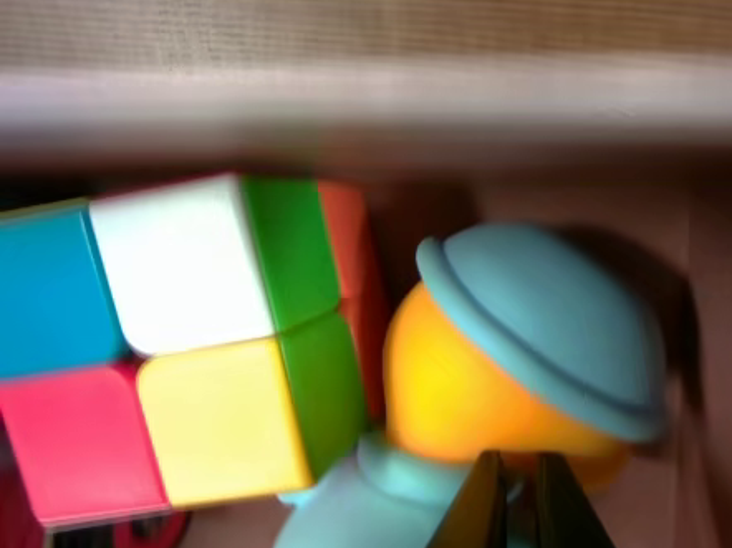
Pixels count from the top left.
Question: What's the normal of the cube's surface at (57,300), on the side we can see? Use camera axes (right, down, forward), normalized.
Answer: x=-0.26, y=0.15, z=-0.95

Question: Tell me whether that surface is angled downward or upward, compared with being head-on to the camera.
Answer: down

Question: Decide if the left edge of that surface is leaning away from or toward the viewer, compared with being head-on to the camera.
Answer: away

